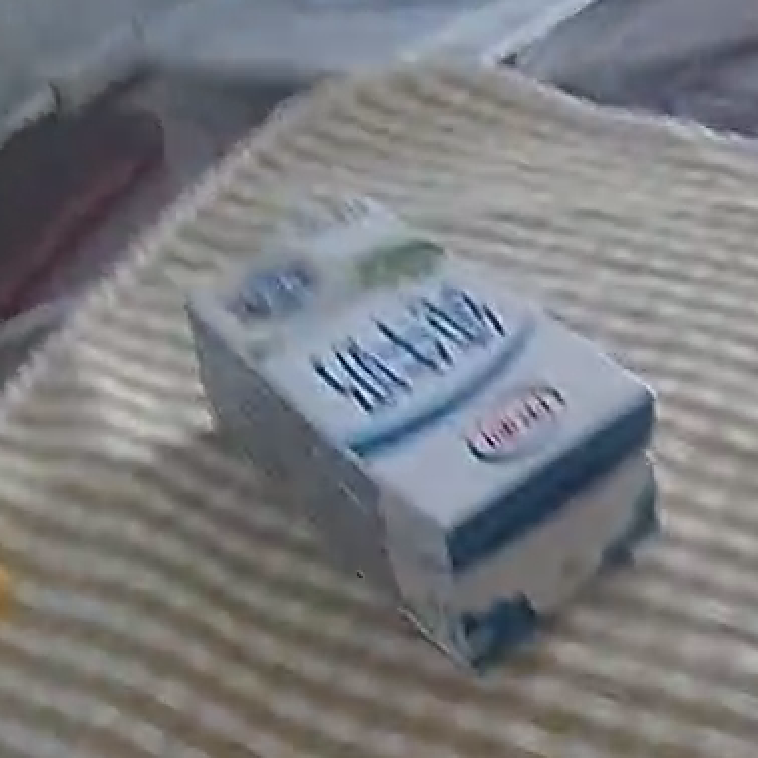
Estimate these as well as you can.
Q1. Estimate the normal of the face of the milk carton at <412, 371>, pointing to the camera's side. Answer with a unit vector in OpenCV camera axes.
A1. (-0.17, -0.79, -0.59)

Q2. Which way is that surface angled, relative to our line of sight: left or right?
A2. Left

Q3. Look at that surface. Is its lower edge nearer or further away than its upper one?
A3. Nearer

